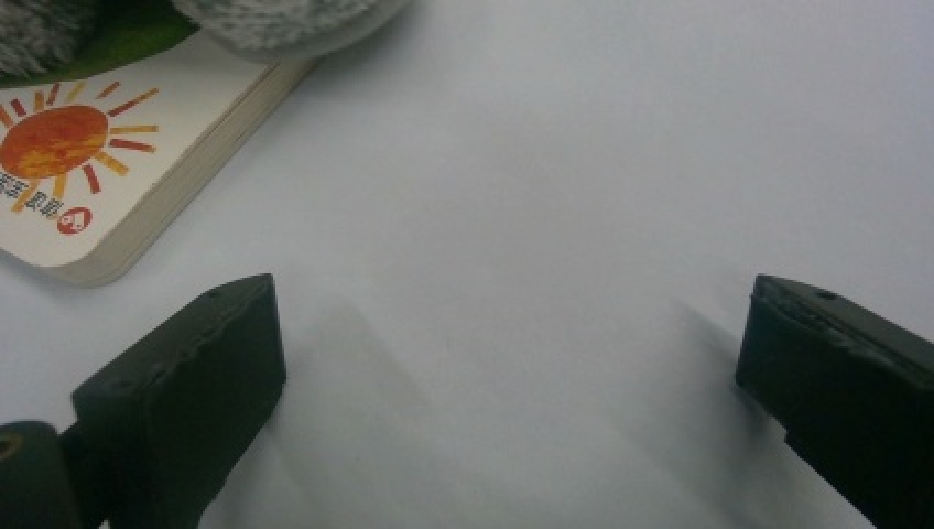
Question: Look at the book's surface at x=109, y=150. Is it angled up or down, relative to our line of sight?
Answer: up

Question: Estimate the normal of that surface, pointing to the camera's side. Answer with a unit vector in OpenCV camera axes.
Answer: [0.04, -0.46, -0.89]

